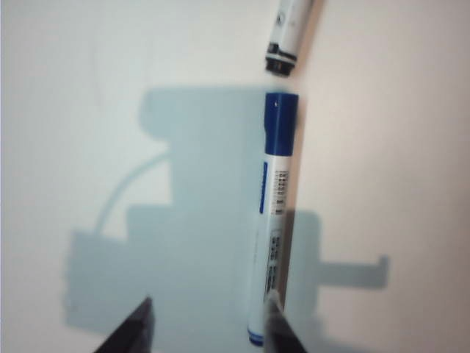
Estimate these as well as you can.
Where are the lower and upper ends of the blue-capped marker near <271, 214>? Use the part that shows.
<256, 345> and <285, 93>
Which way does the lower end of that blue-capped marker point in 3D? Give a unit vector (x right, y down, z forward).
(-0.08, 0.96, 0.25)
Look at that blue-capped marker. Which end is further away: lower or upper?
lower
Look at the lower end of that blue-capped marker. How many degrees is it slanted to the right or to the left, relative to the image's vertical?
7 deg left
